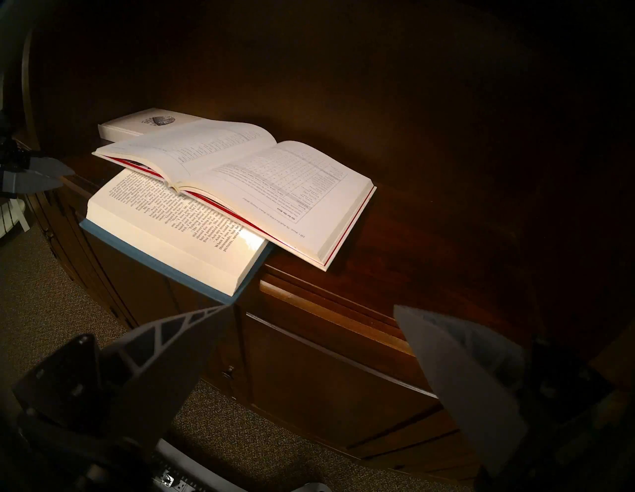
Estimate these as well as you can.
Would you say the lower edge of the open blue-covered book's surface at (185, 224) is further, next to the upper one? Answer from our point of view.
No.
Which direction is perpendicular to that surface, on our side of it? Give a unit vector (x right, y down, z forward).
(0.10, -0.54, -0.84)
